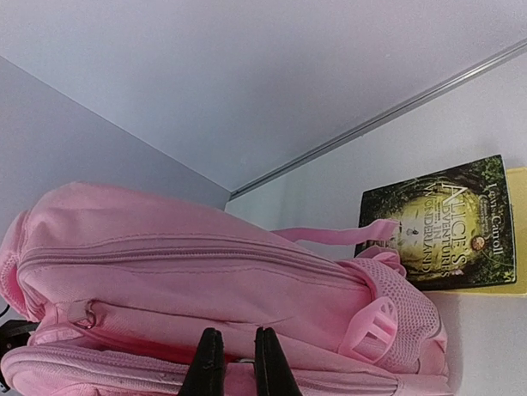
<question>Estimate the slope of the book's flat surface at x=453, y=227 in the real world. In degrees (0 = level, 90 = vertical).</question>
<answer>0°</answer>
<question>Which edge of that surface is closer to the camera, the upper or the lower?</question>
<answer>Lower</answer>
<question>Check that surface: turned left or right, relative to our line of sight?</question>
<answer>Left</answer>
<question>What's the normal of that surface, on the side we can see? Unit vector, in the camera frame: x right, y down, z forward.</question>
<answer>[-0.75, -0.44, -0.49]</answer>
